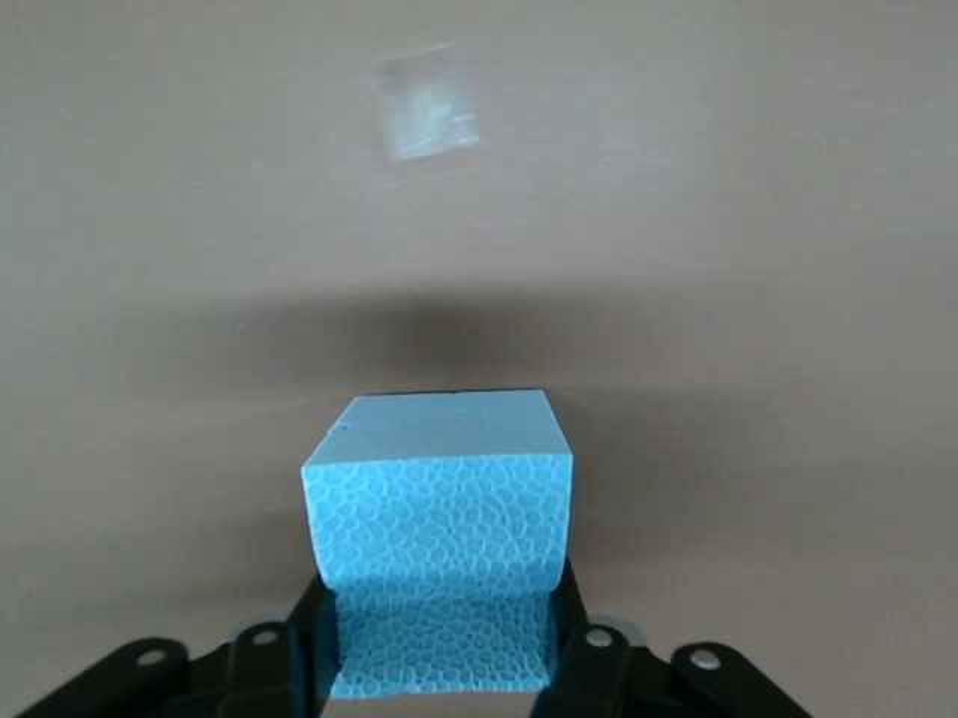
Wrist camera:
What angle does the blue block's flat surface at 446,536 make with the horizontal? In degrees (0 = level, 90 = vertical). 5 degrees
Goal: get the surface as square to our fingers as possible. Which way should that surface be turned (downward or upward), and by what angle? turn it upward by 12 degrees
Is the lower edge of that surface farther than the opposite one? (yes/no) yes
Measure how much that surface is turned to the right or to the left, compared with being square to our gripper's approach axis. to the right by 2 degrees
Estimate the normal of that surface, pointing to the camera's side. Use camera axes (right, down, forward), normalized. [0.03, 0.28, -0.96]
